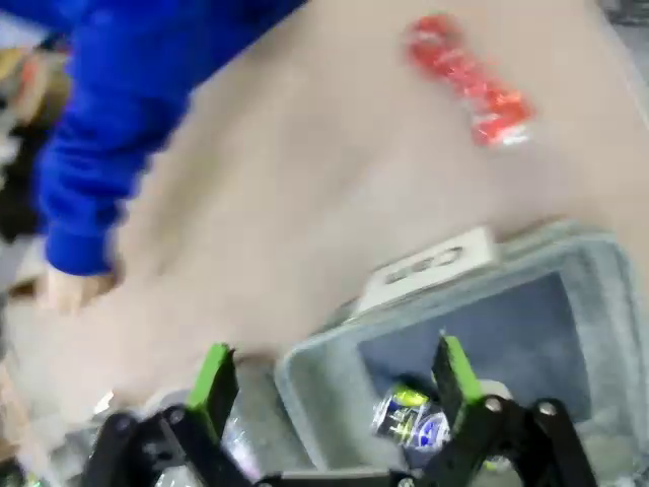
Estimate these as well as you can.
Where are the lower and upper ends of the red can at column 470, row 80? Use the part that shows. column 521, row 143 and column 414, row 22
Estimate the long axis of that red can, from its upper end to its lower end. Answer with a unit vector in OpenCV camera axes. [0.47, 0.84, -0.27]
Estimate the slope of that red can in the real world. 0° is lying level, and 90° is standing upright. 7 deg
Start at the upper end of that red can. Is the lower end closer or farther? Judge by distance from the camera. Closer
